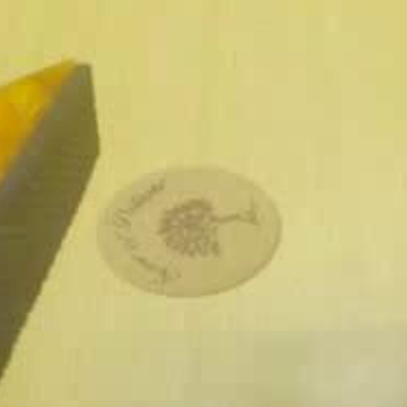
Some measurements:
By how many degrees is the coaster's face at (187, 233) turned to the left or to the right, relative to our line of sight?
left by 11 deg
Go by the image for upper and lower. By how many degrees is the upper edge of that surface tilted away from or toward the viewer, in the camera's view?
away by 21 deg
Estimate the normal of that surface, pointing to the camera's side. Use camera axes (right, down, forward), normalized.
(-0.16, -0.40, -0.90)
